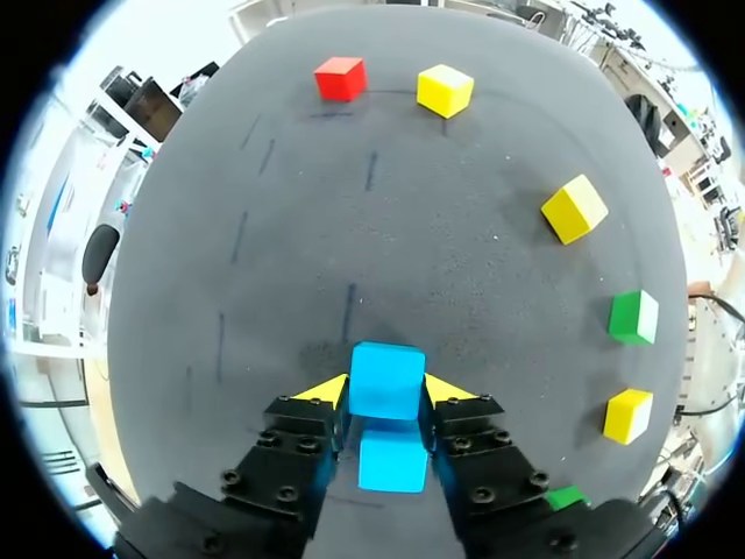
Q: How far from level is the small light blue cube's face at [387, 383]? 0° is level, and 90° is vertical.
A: 2°
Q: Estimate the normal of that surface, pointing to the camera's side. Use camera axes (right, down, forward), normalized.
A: [-0.08, -0.17, -0.98]
